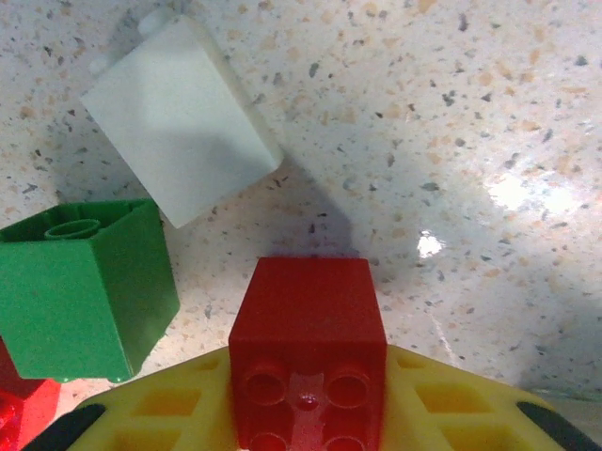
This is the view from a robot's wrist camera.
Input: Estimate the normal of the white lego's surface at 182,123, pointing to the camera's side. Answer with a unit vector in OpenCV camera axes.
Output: [-0.10, 0.35, -0.93]
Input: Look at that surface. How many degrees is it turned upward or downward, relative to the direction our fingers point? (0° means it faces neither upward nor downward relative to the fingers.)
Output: up by 5°
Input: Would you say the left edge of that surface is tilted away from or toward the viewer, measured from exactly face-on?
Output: away
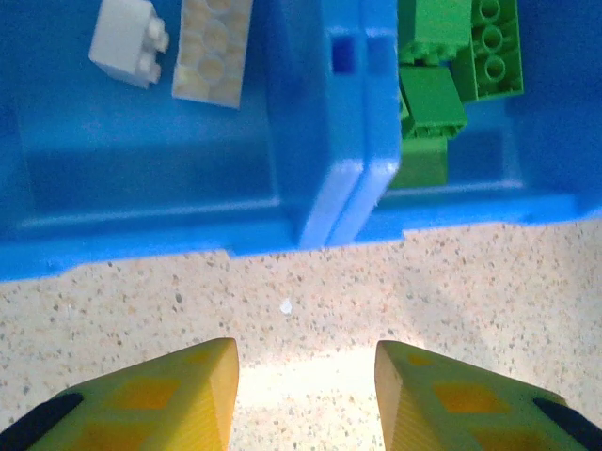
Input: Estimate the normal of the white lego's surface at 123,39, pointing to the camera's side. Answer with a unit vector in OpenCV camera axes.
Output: [0.21, 0.13, -0.97]
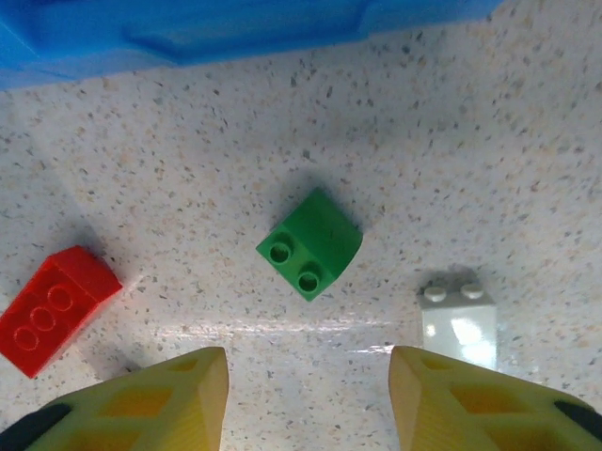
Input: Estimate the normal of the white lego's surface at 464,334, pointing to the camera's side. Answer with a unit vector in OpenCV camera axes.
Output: [-0.12, 0.24, -0.96]
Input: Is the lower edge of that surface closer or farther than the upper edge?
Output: farther
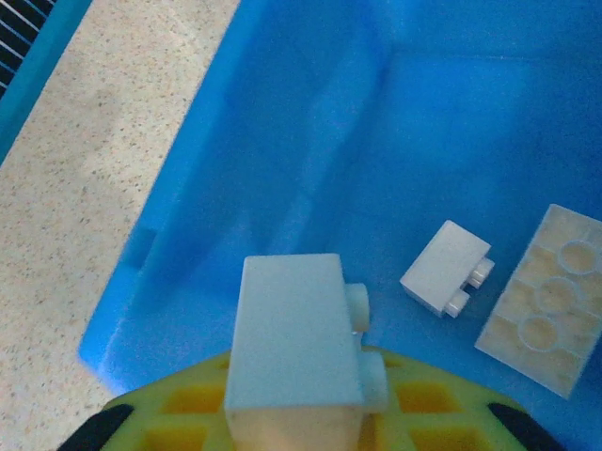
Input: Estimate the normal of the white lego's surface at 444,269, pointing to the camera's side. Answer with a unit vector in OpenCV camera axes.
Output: [-0.34, -0.31, -0.89]
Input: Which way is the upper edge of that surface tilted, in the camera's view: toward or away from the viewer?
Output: away
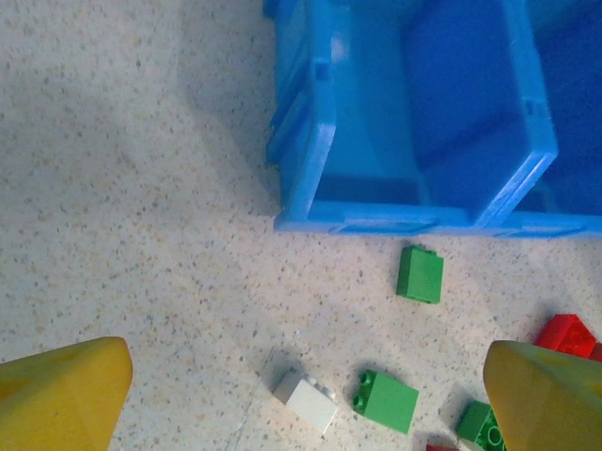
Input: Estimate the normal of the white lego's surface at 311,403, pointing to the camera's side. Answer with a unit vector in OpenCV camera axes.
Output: [0.31, -0.21, -0.93]
